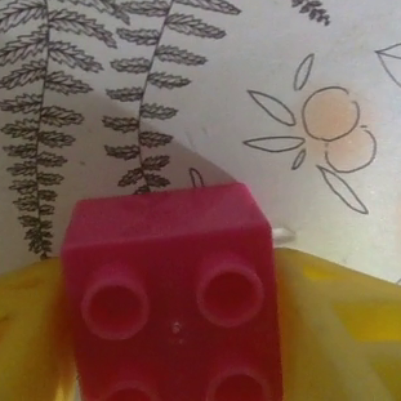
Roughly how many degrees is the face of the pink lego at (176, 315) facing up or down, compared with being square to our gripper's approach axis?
Up by 18 degrees.

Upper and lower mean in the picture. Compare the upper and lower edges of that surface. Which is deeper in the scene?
The lower edge.

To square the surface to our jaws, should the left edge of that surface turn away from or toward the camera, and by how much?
Turn it away from the camera by 1 degree.

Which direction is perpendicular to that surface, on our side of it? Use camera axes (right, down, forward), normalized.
x=0.07, y=0.34, z=-0.94

